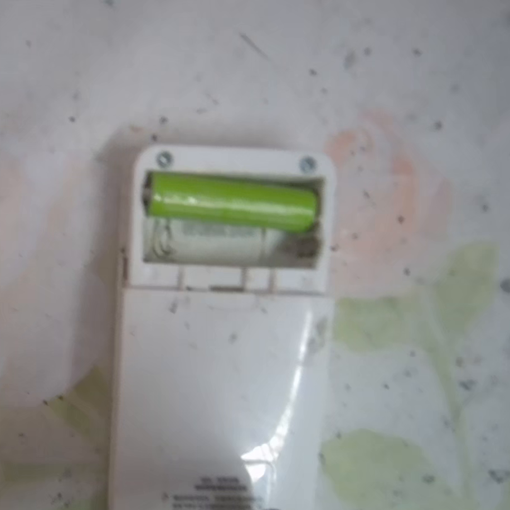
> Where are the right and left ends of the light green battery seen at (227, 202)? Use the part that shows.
(317, 214) and (147, 192)
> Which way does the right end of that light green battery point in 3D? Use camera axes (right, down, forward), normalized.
(0.90, 0.15, 0.40)
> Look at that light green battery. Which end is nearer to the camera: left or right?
left
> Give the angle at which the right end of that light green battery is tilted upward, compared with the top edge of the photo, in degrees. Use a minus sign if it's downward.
-7
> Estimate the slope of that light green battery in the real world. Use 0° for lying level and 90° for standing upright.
0 deg
